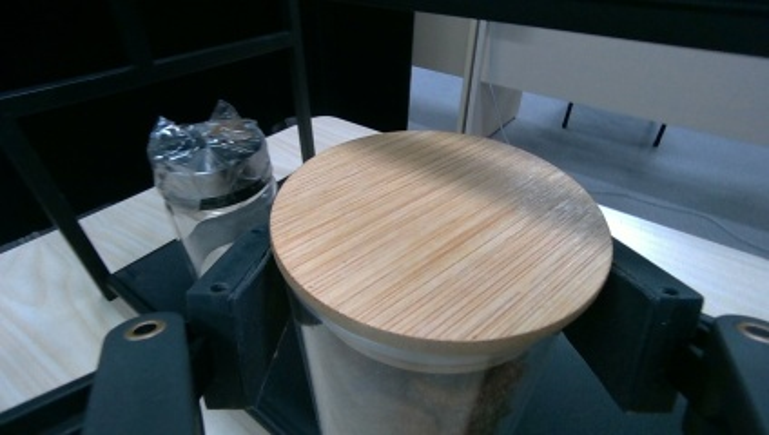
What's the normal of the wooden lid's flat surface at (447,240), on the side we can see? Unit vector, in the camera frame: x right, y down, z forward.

(0.04, -0.76, -0.65)

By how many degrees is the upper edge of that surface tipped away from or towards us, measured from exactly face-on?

47 deg away

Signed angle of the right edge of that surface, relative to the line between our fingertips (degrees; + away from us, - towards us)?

2

